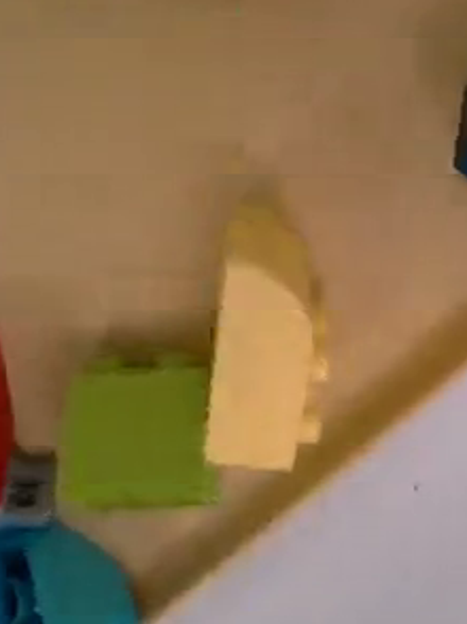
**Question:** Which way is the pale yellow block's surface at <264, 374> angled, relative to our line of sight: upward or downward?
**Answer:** Downward.

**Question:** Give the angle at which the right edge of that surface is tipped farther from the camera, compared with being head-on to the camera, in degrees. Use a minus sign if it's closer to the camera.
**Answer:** 0

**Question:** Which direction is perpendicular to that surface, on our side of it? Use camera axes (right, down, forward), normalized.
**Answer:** x=-0.04, y=0.47, z=-0.88

